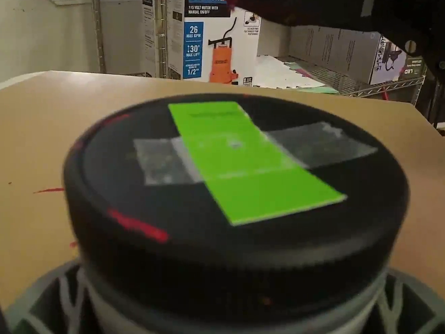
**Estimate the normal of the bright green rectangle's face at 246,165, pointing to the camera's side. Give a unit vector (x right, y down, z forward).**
(0.05, -0.84, -0.55)

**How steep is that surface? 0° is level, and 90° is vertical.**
3°

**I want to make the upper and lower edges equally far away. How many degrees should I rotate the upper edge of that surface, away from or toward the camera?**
turn it 57° toward the camera

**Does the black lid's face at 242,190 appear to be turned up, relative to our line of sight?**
yes

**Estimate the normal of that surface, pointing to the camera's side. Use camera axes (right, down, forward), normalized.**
(0.05, -0.83, -0.55)

